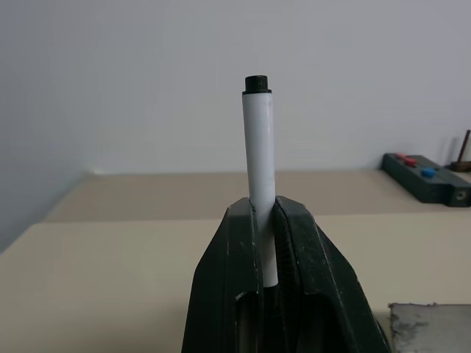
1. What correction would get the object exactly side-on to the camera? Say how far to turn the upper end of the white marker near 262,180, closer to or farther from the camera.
turn it 7° farther from the camera
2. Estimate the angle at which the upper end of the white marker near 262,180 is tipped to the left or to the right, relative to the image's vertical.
4° left
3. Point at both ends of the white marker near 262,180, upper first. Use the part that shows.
254,76 and 269,287
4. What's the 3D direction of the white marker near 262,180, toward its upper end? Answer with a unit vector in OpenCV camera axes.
x=-0.08, y=-0.99, z=-0.09
